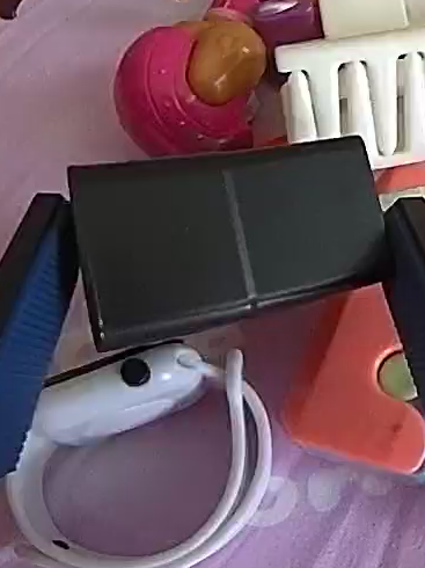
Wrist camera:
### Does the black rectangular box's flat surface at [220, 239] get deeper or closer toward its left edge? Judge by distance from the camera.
Closer.

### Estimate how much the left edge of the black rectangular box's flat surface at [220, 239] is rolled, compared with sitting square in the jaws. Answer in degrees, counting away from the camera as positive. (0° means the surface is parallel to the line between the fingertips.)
-9

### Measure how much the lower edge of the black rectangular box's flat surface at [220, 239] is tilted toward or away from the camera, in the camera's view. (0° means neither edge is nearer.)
Toward by 7°.

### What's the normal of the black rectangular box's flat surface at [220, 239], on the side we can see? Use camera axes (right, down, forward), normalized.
x=0.15, y=-0.06, z=-0.99

